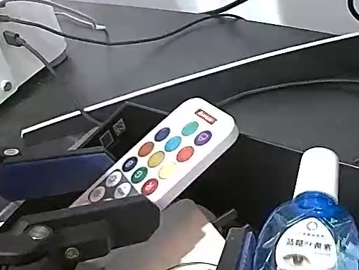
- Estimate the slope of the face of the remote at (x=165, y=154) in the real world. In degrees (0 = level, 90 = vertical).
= 14°.
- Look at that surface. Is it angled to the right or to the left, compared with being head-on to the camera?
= Left.
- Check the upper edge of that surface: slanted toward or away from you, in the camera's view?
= Away.
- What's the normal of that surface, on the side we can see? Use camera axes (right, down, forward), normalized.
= [-0.48, -0.63, -0.61]
